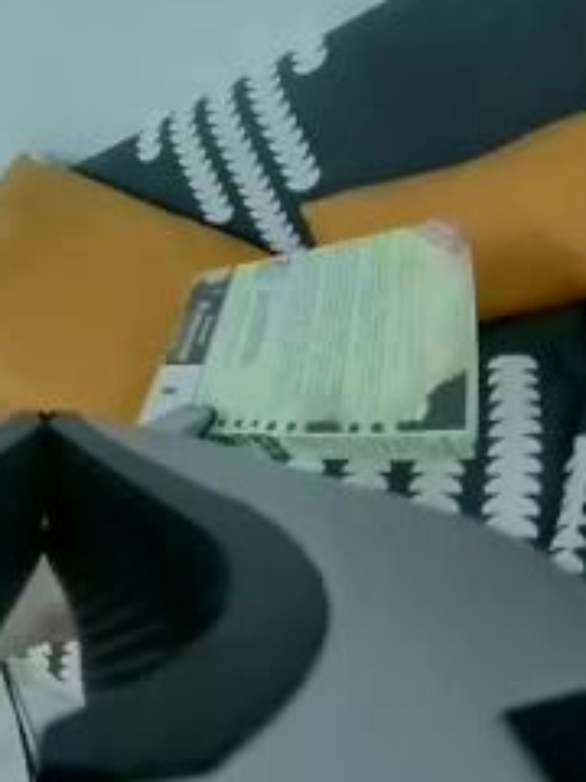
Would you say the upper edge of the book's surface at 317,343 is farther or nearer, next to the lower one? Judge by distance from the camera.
farther
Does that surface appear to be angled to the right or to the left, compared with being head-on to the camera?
left
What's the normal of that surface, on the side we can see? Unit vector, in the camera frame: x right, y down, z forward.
(-0.43, -0.45, -0.78)
